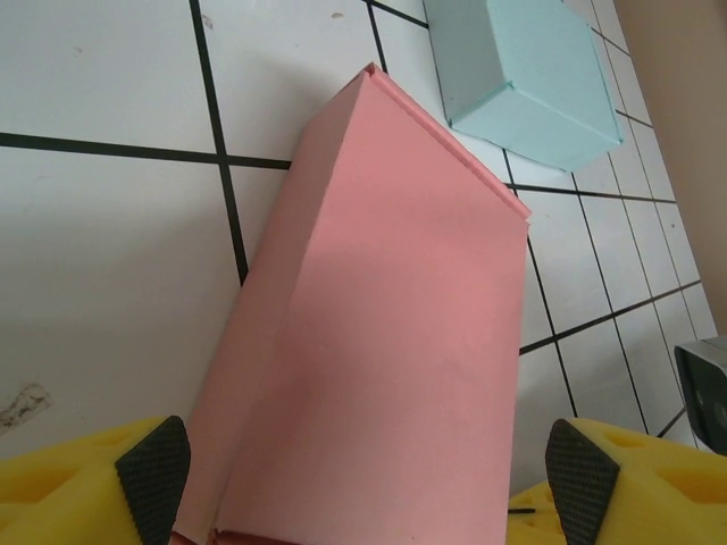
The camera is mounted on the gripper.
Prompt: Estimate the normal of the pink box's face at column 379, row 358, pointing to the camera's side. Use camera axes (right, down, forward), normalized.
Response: (0.63, -0.24, -0.74)

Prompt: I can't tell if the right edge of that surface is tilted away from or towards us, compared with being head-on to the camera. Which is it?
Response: away

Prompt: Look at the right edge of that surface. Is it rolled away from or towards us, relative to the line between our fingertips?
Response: away

